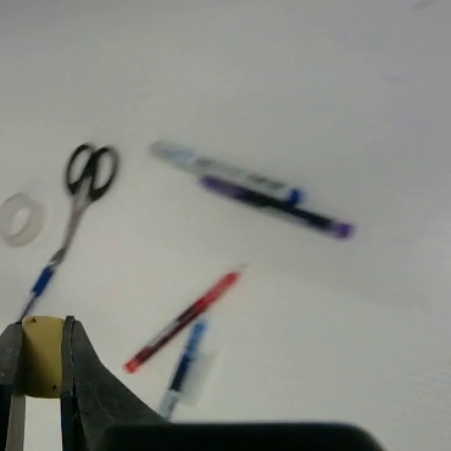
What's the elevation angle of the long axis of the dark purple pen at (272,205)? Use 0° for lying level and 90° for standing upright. 1 deg
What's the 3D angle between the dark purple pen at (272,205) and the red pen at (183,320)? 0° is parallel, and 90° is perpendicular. 69 deg
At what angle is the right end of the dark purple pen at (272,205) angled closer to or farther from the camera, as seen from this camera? 24 deg closer
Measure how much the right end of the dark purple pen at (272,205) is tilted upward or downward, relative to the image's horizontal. 20 deg down
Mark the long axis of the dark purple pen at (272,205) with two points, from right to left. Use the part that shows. (352,234) and (200,179)
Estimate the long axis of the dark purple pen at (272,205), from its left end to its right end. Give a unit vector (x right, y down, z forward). [0.81, 0.37, -0.46]
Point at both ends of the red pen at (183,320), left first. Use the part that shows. (126,370) and (242,269)
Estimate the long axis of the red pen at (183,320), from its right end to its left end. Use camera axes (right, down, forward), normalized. [-0.71, 0.69, 0.08]
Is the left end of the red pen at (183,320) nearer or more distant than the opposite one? more distant
